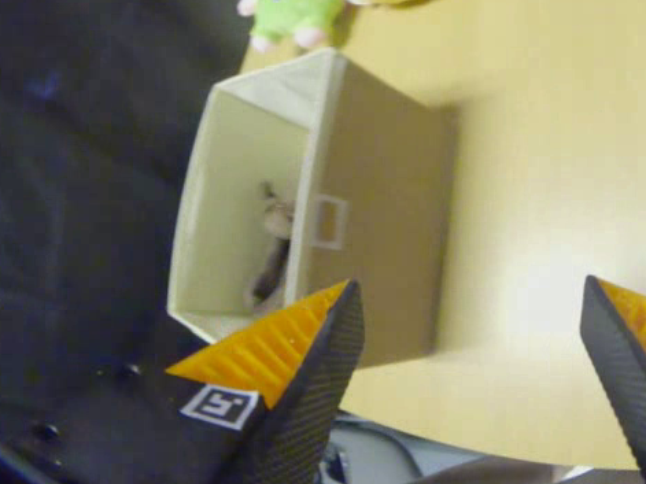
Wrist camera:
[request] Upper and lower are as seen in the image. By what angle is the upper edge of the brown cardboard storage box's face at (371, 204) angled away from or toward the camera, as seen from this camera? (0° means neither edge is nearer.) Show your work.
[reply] Normal (right, down, forward): (0.66, 0.08, -0.75)
Result: 1 degree toward.
